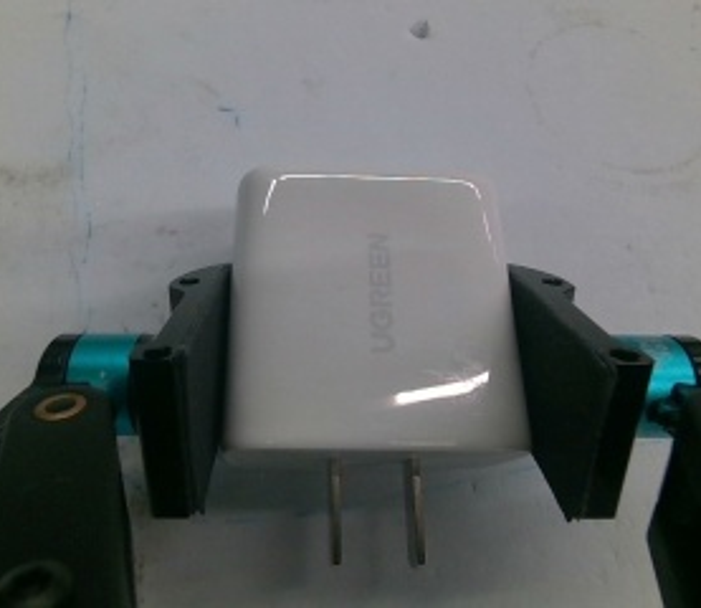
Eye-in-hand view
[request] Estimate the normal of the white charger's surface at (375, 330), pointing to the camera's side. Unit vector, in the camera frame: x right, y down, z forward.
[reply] (0.11, -0.34, -0.93)
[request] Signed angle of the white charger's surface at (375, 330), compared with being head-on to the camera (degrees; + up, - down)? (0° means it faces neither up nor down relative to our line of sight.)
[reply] 18
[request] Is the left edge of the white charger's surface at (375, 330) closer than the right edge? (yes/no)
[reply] yes
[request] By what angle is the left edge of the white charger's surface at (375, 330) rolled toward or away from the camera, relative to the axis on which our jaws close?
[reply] 3 degrees toward
